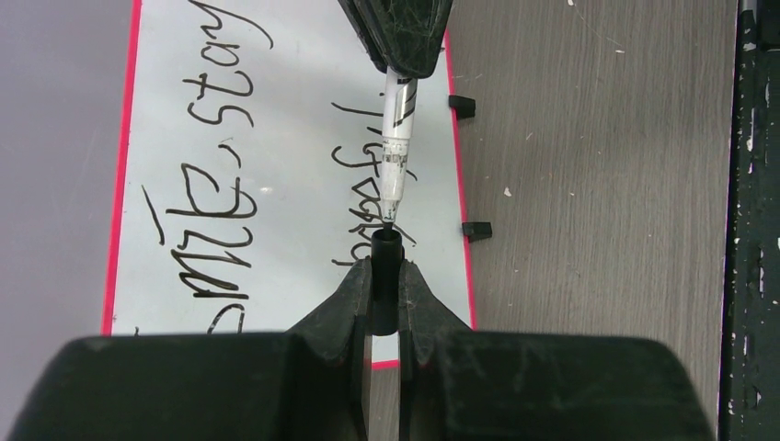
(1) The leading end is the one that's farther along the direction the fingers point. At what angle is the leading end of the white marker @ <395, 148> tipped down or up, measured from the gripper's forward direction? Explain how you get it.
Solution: Ends: upper <402, 69>; lower <388, 223>
Axis, lower to upper (right, down, forward): [0.08, -0.94, -0.32]
Fingers: [0.00, -0.76, 0.65]
Result: Up by 59 deg.
